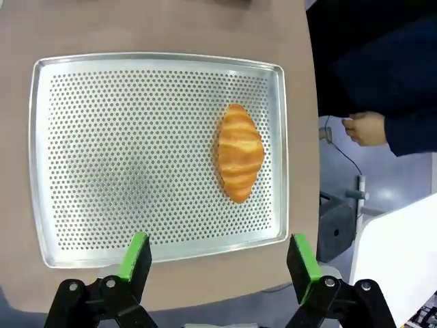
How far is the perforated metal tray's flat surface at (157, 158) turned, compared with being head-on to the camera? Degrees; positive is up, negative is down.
0

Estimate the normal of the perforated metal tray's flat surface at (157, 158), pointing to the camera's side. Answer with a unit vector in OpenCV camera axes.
x=0.33, y=0.03, z=-0.94

